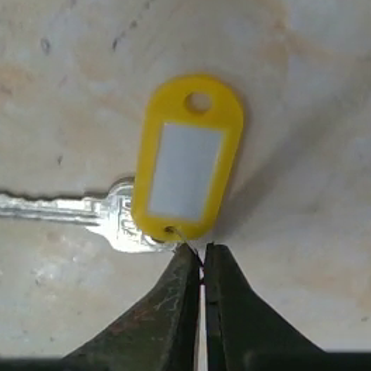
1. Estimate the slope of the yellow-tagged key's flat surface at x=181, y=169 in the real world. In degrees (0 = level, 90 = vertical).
4°
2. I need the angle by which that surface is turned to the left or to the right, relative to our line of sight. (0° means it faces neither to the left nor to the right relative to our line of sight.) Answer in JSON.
{"direction": "left", "degrees": 4}
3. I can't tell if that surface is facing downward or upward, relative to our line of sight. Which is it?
down
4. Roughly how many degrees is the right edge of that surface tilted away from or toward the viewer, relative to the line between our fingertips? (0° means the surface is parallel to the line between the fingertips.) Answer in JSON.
{"direction": "none", "degrees": 0}
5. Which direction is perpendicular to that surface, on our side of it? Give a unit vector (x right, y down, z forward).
(-0.04, 0.64, -0.77)
